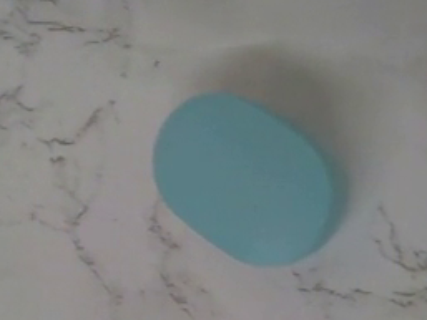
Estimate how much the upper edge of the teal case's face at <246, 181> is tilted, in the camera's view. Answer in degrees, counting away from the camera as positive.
-1
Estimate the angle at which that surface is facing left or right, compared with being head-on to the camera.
24° left
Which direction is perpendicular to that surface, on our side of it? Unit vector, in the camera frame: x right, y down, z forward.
(-0.45, -0.01, -0.89)
